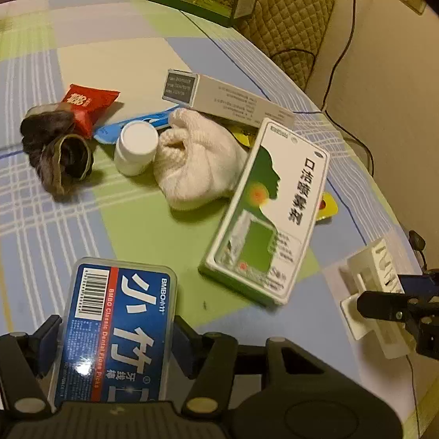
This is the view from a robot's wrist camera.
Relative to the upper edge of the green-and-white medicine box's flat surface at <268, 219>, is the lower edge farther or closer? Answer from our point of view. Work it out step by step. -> Normal (right, down, forward): (0.21, -0.27, -0.94)
Result: Closer.
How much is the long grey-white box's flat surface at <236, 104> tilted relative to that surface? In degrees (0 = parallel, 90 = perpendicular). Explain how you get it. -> Normal (right, down, forward): (0.64, 0.46, -0.62)
Other normal: (0.21, -0.27, -0.94)
Result: 54°.
